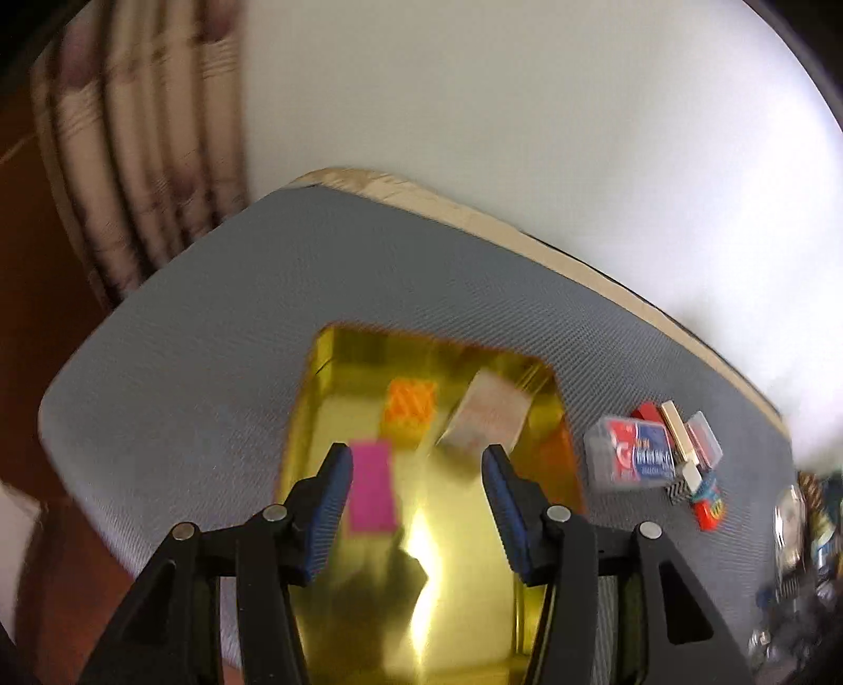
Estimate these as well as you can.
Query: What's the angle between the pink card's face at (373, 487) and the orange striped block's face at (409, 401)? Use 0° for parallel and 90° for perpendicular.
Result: 7°.
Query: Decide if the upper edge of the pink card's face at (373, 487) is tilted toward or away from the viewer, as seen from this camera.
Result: Away from the viewer.
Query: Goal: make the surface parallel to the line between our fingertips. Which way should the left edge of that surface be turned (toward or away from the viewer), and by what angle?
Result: Turn it 13° away from the viewer.
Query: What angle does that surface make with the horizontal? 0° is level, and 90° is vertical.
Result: 3°.
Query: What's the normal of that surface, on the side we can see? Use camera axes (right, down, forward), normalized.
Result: (0.25, -0.60, -0.76)
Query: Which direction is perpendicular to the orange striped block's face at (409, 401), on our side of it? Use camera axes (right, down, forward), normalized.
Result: (0.16, -0.53, -0.83)
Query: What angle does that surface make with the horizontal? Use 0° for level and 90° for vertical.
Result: 8°.
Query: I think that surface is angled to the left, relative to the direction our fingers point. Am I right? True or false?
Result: False.
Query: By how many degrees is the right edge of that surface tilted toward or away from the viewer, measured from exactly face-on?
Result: 8° away from the viewer.
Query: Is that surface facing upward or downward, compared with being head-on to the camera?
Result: Upward.
